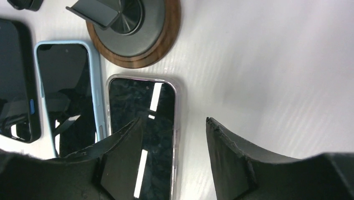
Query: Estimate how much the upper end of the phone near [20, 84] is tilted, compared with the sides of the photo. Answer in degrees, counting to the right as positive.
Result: -2
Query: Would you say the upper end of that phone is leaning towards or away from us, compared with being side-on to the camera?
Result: Towards
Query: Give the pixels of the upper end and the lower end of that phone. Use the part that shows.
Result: [17, 21] and [22, 143]
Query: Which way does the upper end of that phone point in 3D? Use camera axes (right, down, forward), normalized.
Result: (0.24, -0.92, -0.31)
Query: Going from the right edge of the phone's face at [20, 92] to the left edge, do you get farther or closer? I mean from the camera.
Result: Farther
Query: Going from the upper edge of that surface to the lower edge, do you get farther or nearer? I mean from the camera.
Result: Farther
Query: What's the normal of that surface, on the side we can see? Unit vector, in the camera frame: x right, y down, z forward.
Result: (-0.26, 0.25, -0.93)
